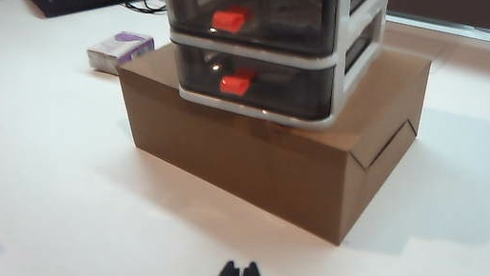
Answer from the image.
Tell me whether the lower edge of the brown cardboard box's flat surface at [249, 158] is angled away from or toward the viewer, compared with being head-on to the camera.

Away.

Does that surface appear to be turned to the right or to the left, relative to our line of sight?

Left.

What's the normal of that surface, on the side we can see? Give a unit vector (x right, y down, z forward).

[-0.63, 0.48, -0.61]

